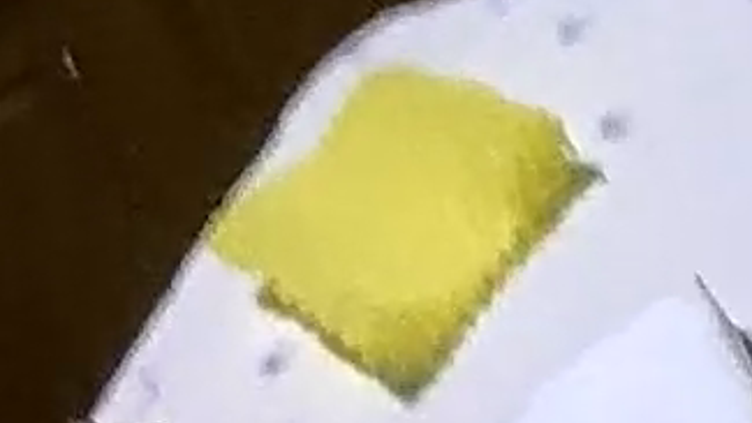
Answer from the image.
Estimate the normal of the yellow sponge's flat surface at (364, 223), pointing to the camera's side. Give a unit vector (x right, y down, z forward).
[-0.63, -0.60, -0.49]

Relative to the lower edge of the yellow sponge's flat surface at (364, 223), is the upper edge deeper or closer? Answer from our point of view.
Deeper.

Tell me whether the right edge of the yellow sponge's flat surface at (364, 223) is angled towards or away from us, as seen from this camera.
Towards.

